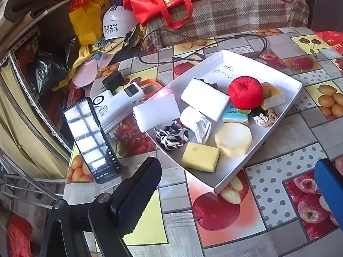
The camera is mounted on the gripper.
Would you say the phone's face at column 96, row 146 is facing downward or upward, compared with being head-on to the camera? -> Downward
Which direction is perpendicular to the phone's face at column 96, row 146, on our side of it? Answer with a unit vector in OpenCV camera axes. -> [0.08, 0.16, -0.98]
